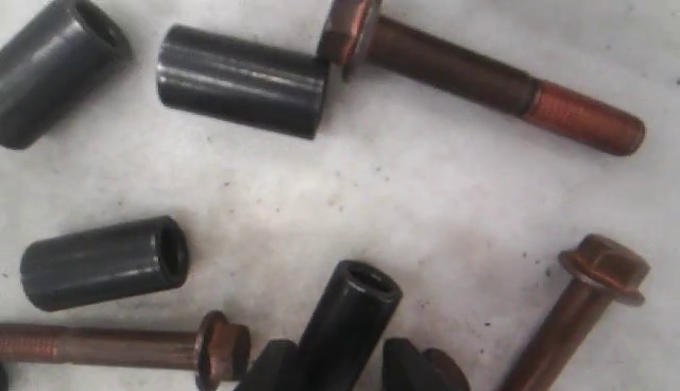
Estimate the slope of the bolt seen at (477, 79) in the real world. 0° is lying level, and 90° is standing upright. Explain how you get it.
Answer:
Ends: left (326, 21); right (642, 141)
Axis, right to left (right, down, forward): (-0.94, -0.31, -0.12)
Up: (-0.04, 0.21, -0.98)
Result: 5 deg.
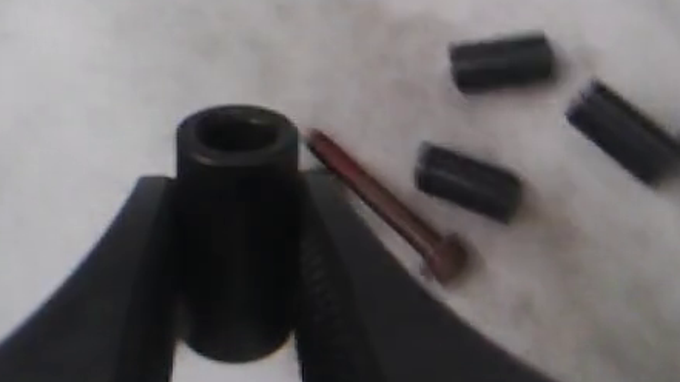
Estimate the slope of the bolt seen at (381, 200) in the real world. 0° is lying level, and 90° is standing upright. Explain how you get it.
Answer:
Ends: right (461, 273); left (308, 134)
Axis, left to right (right, down, forward): (0.70, 0.64, -0.31)
Up: (-0.33, 0.05, -0.94)
Result: 5 deg.
